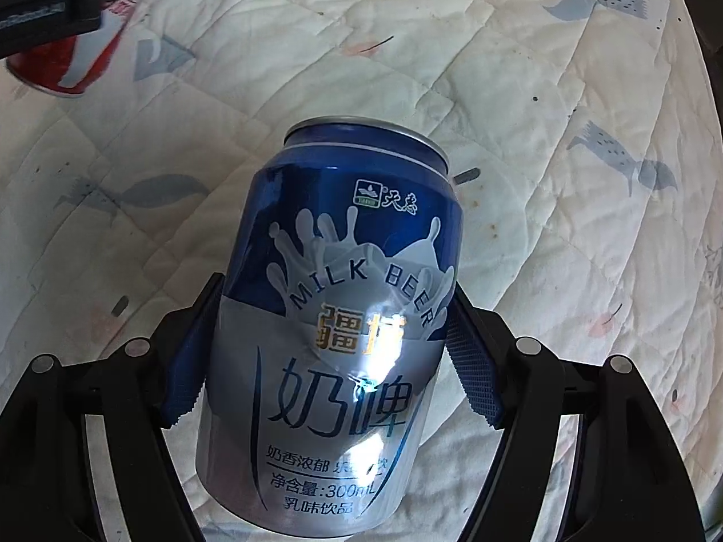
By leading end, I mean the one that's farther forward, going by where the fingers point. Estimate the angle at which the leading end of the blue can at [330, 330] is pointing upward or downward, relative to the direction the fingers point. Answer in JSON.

{"direction": "up", "degrees": 64}

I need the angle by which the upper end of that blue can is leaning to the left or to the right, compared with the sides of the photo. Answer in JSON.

{"direction": "right", "degrees": 14}

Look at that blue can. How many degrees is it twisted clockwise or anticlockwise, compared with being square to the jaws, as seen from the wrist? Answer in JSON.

{"direction": "clockwise", "degrees": 14}

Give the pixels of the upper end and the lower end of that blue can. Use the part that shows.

[376, 120] and [277, 532]

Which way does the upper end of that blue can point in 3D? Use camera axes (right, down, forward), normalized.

x=0.21, y=-0.98, z=-0.02

